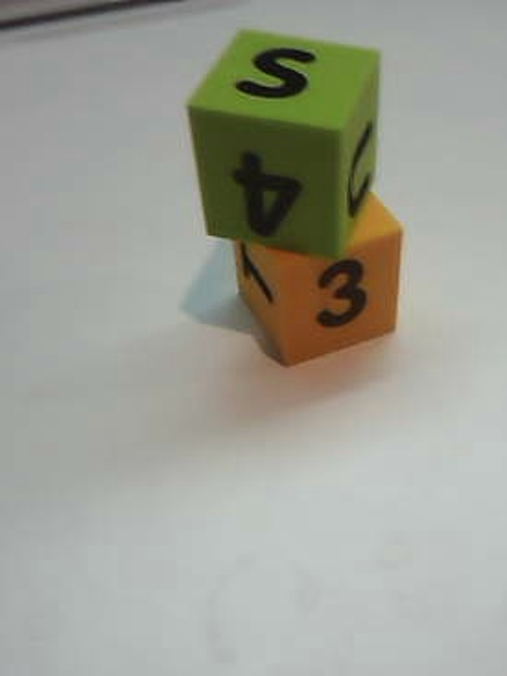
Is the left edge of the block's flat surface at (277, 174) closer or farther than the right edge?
farther

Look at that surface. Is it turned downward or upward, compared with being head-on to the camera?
down

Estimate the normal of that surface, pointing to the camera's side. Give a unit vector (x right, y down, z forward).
x=-0.32, y=0.68, z=-0.66

